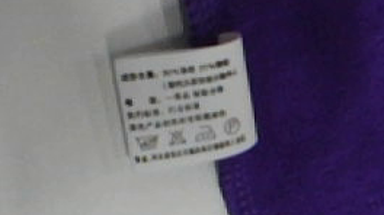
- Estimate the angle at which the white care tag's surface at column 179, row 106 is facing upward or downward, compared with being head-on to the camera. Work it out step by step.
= Normal (right, down, forward): [0.14, 0.35, -0.93]
Result: 20 degrees downward.
